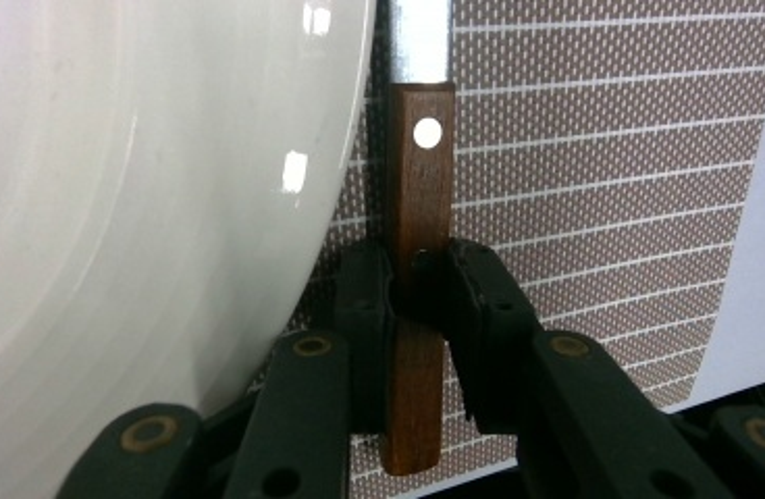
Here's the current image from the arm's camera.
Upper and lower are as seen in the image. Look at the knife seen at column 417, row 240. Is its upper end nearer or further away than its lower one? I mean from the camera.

nearer

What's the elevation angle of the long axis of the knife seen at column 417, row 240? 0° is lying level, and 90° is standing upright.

4 degrees

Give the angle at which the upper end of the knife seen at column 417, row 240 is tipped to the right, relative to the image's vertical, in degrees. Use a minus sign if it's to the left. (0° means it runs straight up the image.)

1

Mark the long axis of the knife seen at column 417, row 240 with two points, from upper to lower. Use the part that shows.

column 423, row 0 and column 411, row 475

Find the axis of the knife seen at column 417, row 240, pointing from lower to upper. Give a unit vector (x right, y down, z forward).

x=0.00, y=-0.96, z=-0.29

